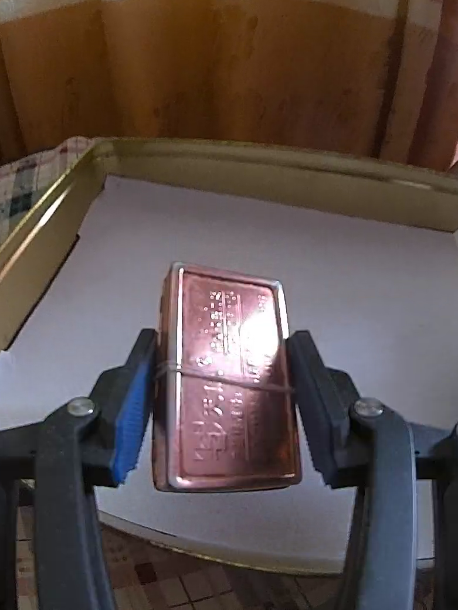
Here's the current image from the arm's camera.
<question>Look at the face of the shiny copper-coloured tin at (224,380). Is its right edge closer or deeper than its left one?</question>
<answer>Deeper</answer>
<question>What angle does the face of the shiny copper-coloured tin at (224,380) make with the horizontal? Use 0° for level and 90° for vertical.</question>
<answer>25°</answer>
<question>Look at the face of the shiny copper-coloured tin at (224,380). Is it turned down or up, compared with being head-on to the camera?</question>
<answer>Up</answer>
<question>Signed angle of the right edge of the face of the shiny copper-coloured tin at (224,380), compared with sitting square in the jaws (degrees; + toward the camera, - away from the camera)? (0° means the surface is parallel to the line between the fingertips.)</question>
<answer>-20</answer>
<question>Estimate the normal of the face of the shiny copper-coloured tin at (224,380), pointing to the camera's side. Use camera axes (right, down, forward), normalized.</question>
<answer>x=0.37, y=-0.45, z=-0.81</answer>
